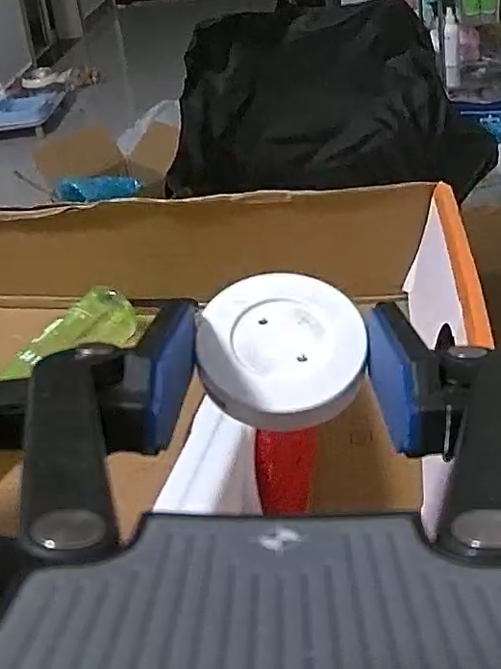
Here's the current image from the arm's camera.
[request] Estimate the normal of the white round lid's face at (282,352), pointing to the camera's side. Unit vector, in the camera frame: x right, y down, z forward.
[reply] (-0.05, -0.56, -0.83)
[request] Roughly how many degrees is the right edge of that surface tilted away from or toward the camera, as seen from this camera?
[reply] 1 degree toward the camera
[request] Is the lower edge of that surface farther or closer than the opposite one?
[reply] closer
